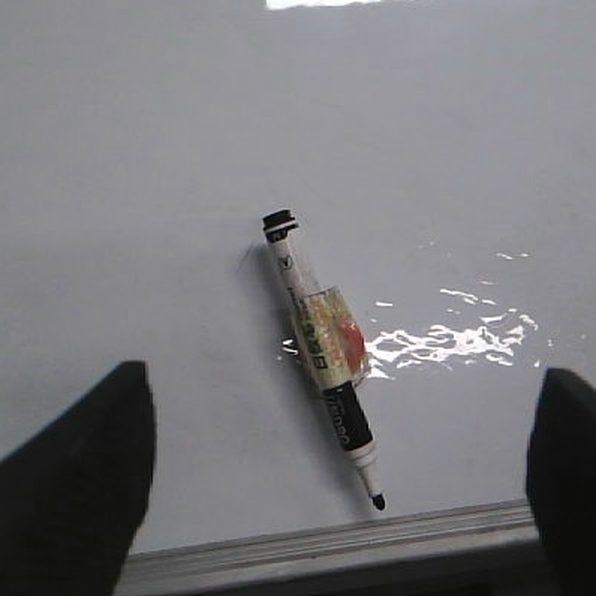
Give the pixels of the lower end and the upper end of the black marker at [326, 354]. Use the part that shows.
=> [381, 508] and [274, 213]
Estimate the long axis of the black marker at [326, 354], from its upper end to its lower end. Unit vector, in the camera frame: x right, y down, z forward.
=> x=0.35, y=0.93, z=0.08
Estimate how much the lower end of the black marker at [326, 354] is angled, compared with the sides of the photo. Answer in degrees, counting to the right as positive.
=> 20
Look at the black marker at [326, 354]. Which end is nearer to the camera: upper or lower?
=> Upper.
